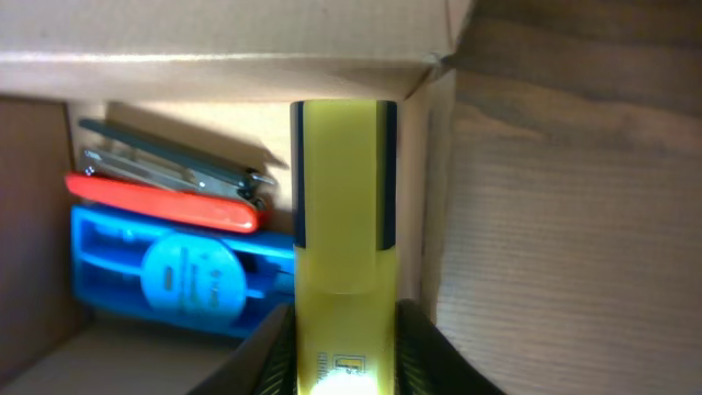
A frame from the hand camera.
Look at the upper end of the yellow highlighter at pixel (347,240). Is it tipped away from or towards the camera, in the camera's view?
towards
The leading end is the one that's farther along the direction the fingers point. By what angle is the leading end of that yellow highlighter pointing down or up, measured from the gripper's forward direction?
up by 71 degrees
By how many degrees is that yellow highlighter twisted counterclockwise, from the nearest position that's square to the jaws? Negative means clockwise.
0
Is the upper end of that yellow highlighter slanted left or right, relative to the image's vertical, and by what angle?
right by 1 degree
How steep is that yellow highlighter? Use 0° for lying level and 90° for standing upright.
6 degrees
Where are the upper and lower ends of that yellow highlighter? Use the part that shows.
(349,100) and (345,394)
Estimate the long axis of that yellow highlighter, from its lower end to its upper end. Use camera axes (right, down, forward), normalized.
x=0.01, y=-1.00, z=-0.10
